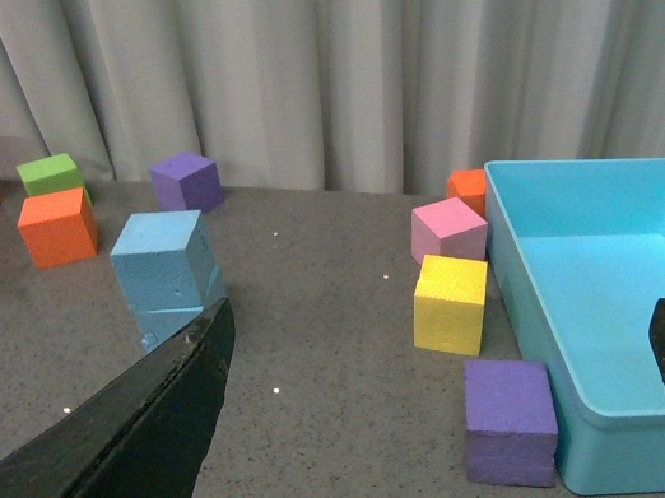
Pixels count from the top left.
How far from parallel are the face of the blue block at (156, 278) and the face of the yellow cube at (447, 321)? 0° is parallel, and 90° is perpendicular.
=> 20°
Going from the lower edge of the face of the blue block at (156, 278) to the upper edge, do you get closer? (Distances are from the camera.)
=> yep
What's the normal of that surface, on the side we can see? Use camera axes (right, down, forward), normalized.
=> [0.02, 0.58, -0.81]
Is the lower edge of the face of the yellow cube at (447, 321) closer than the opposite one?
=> nope
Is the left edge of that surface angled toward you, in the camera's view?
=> nope
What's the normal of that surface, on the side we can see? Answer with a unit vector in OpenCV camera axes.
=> [-0.32, 0.57, -0.76]
